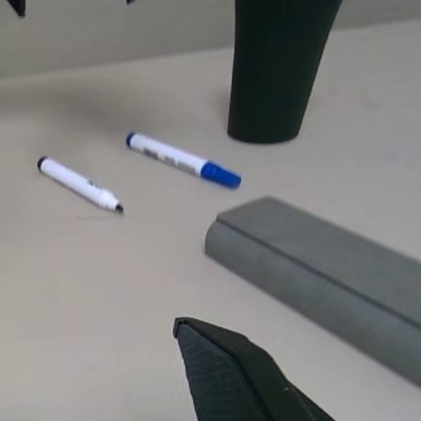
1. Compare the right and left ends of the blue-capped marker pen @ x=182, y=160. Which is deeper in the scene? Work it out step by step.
Ends: right x=240, y=183; left x=127, y=137
Axis, left to right (right, down, forward): [0.71, 0.38, -0.59]
Result: The left end.
